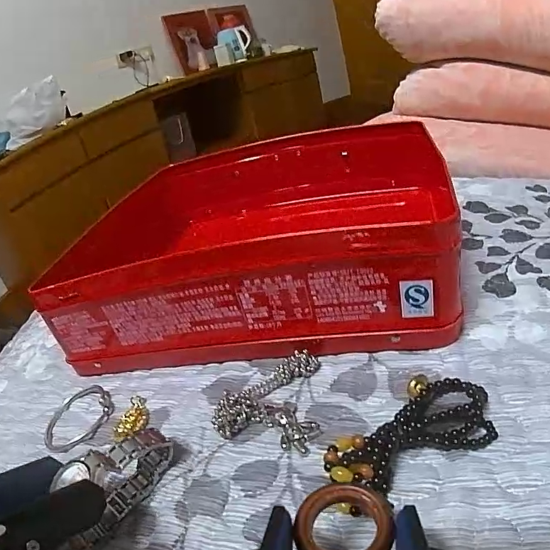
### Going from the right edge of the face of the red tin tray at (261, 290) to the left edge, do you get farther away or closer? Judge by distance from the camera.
farther away

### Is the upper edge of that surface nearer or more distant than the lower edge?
nearer

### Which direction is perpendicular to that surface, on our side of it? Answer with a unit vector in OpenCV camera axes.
(-0.20, 0.51, -0.84)

